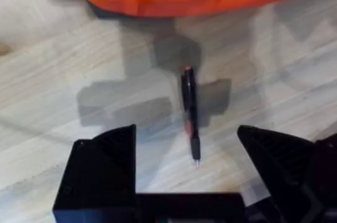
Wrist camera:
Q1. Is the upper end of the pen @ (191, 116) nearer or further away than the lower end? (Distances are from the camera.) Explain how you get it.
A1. Ends: upper (186, 66); lower (197, 166)
Axis, lower to upper (right, down, forward): x=-0.14, y=-0.88, z=-0.44
Result: nearer

